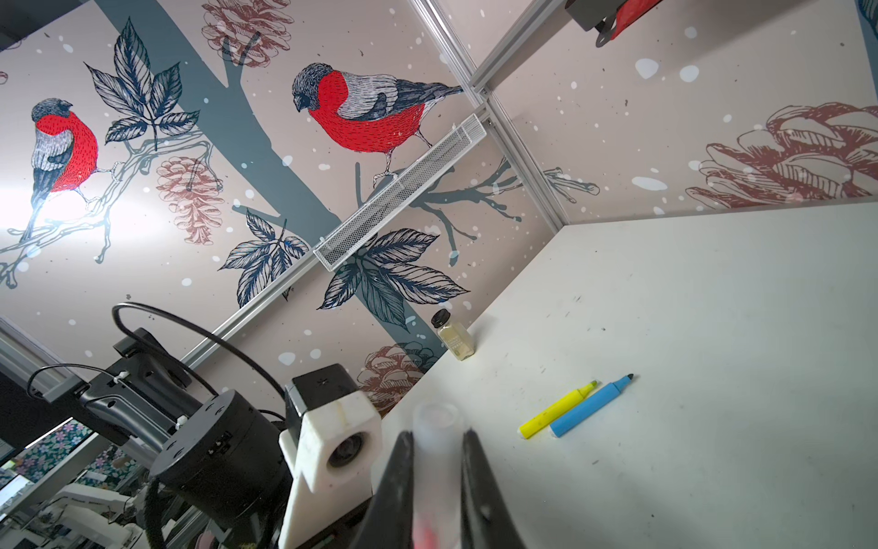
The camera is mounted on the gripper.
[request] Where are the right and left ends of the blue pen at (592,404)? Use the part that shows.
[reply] (633,375) and (552,432)
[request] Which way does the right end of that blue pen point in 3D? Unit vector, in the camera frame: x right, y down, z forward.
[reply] (0.80, -0.60, -0.10)
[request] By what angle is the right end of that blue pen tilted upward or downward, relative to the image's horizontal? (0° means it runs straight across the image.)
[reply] up by 35 degrees
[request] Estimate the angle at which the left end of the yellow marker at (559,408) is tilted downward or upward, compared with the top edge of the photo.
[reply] down by 34 degrees
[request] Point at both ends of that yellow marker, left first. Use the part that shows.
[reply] (521,434) and (598,382)
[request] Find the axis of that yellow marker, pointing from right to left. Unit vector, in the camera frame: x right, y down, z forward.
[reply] (-0.79, 0.59, 0.15)
